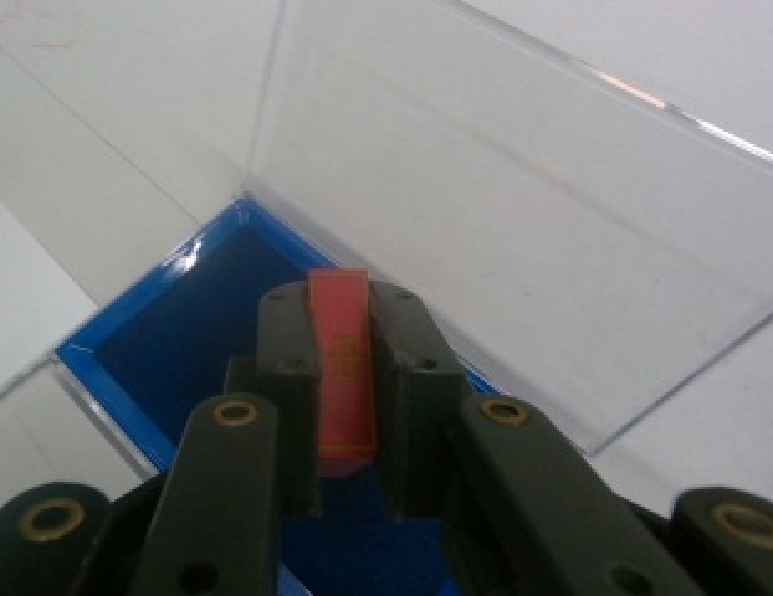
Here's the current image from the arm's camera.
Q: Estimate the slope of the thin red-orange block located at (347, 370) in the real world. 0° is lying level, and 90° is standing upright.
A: 3 degrees
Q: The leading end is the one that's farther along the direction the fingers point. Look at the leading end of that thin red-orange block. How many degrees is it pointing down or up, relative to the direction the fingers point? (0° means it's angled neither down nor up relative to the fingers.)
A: 47 degrees up
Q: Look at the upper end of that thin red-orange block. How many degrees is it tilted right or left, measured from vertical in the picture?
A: 4 degrees left
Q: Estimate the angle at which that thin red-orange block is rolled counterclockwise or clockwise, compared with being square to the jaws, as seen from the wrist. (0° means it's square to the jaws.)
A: 2 degrees counterclockwise
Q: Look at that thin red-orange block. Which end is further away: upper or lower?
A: Upper
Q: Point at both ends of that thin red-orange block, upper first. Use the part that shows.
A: (339, 270) and (355, 475)
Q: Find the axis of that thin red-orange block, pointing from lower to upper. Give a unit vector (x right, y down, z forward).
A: [-0.10, -0.90, 0.42]
